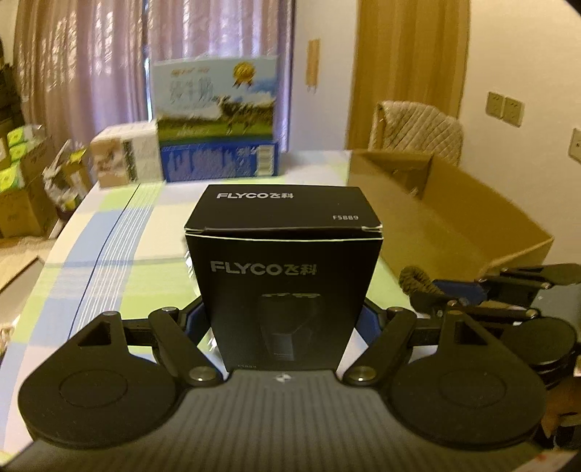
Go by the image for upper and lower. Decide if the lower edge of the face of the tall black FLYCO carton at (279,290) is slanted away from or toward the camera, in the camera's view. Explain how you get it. Normal (right, down, forward): [0.03, 0.54, -0.84]
Result: Away.
